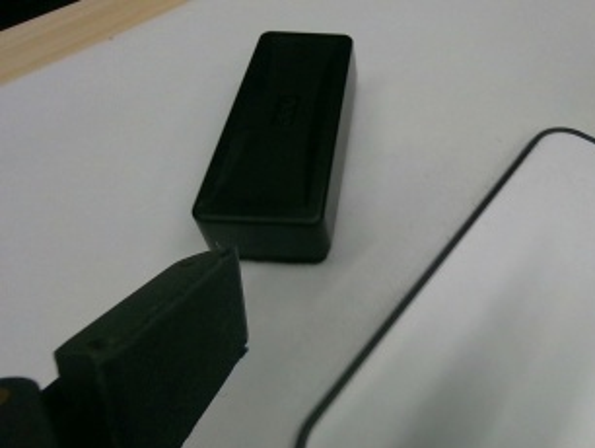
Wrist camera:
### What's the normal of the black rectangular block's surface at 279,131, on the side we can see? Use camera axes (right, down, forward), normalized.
(-0.18, -0.55, -0.82)

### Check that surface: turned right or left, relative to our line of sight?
Left

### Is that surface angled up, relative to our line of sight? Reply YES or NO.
YES

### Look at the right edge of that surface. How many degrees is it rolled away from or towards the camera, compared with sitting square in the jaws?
2 degrees away

